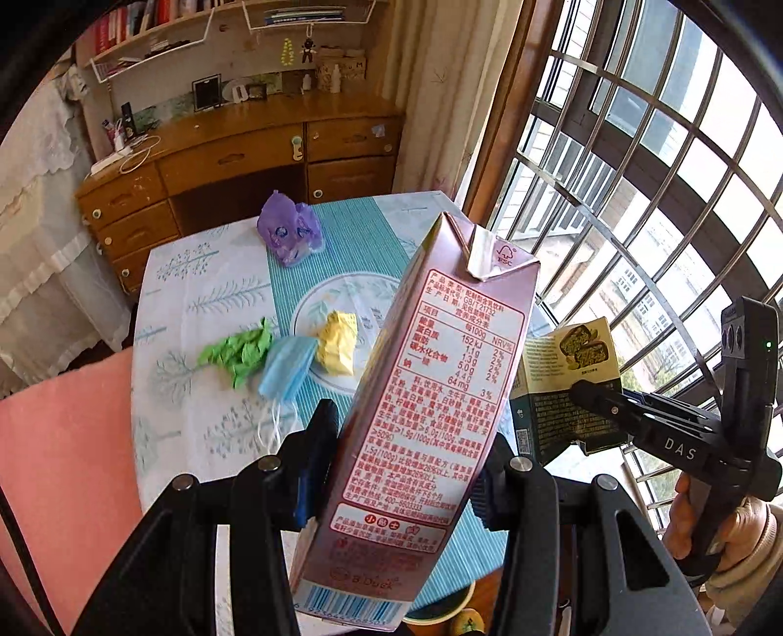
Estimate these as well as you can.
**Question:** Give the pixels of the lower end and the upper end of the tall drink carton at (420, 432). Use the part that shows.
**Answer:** (328, 624) and (491, 225)

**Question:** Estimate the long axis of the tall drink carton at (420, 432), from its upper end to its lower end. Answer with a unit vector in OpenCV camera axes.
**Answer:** [-0.37, 0.89, -0.26]

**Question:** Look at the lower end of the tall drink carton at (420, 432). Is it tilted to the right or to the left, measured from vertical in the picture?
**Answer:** left

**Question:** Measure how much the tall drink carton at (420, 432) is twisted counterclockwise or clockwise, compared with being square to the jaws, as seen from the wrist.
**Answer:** CW by 24°

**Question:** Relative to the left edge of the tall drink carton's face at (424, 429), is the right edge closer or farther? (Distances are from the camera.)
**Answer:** farther

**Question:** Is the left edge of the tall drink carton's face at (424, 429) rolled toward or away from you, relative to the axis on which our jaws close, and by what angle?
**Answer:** toward by 5°

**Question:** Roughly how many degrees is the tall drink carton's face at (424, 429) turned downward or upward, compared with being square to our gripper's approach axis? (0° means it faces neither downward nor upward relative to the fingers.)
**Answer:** up by 27°

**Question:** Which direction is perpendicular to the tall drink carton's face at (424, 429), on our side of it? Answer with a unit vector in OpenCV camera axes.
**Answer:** [0.10, -0.24, -0.97]

